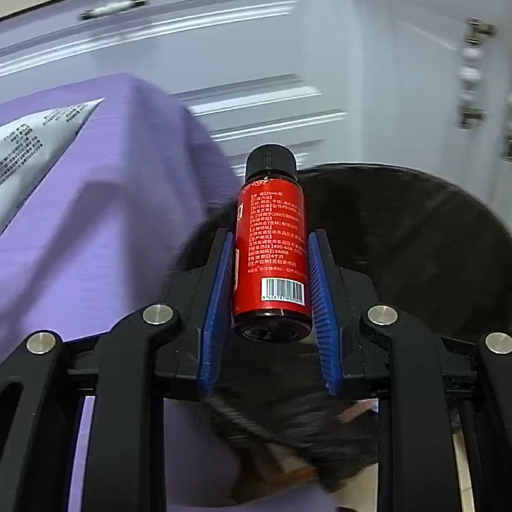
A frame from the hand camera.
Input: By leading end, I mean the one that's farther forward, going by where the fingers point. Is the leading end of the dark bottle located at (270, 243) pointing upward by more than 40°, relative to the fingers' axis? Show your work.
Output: Ends: upper (269, 144); lower (272, 341)
Axis, lower to upper (right, down, forward): [0.01, -0.86, 0.51]
Fingers: [0.04, -0.52, 0.86]
Result: No.
